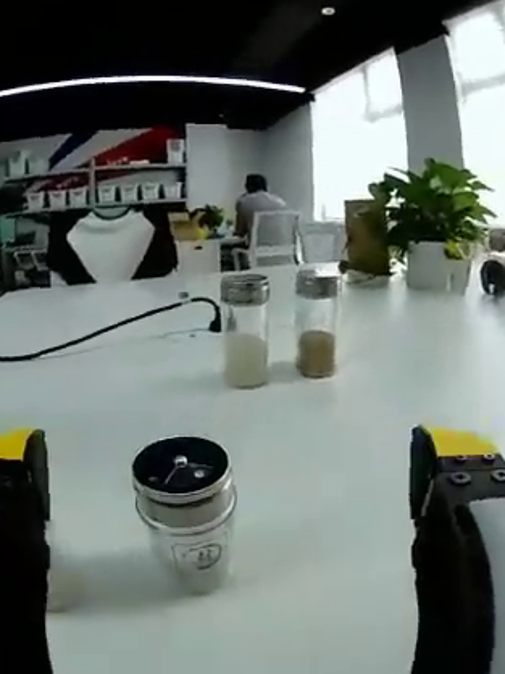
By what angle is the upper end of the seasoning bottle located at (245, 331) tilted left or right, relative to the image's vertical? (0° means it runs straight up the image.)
left by 2°
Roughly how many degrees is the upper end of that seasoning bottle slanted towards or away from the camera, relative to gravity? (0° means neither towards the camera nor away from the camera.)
0°
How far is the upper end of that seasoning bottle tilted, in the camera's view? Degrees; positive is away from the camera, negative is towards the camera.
-20
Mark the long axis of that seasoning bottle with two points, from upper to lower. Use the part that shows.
(243, 274) and (247, 387)
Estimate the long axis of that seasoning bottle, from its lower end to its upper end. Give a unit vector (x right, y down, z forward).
[-0.03, -0.94, -0.35]
